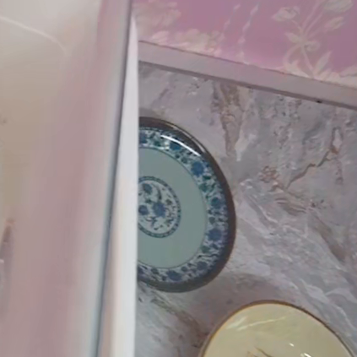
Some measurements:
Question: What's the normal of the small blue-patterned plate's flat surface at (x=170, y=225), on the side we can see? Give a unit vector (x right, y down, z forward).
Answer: [0.55, -0.37, -0.75]

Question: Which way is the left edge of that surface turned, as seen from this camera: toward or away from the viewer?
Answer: Toward the viewer

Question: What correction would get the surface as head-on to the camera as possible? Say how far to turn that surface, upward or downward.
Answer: Turn it 22 degrees downward

